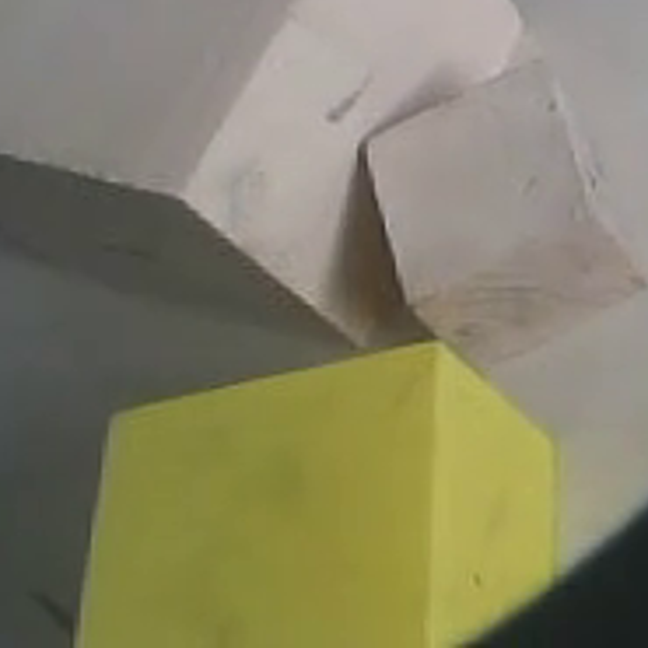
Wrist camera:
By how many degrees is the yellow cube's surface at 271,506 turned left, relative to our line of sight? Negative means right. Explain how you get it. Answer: Normal (right, down, forward): (-0.43, -0.37, -0.82)
Result: 28
